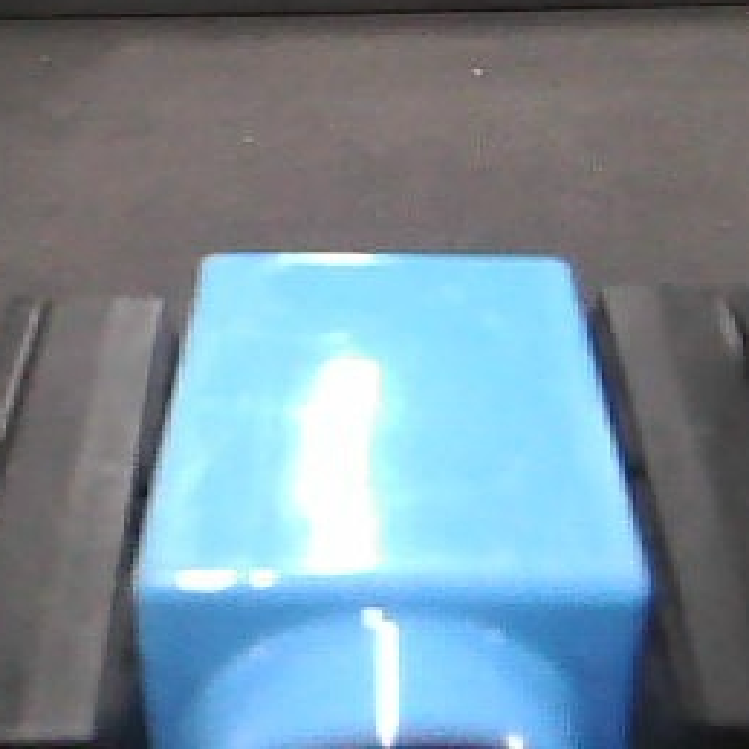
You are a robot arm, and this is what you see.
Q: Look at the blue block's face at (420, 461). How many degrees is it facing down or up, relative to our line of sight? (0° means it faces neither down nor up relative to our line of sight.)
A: 51 degrees up
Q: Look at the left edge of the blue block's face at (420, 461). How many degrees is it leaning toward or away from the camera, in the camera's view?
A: 2 degrees toward
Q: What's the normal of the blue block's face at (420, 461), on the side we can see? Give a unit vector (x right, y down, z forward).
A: x=0.00, y=-0.81, z=-0.58
